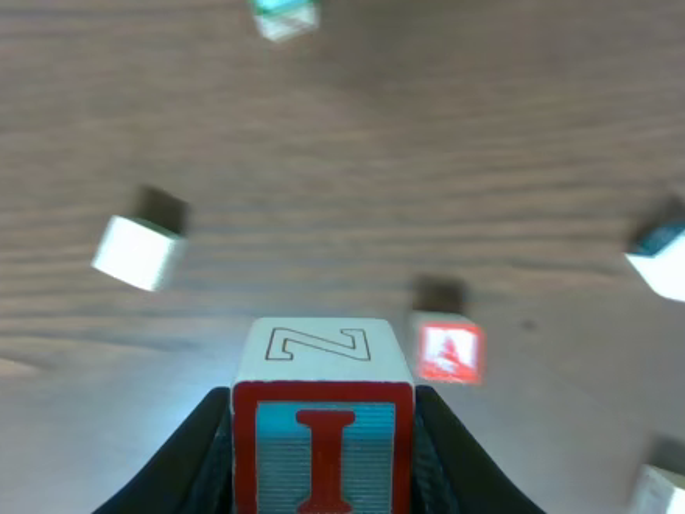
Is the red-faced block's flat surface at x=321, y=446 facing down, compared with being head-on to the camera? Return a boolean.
true

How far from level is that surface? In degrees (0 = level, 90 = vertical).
3°

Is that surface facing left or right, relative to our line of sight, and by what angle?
2° right

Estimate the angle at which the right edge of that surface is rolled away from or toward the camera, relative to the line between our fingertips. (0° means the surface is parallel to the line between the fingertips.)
1° away from the camera

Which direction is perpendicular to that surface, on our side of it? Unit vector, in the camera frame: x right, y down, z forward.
(0.07, 0.10, -0.99)

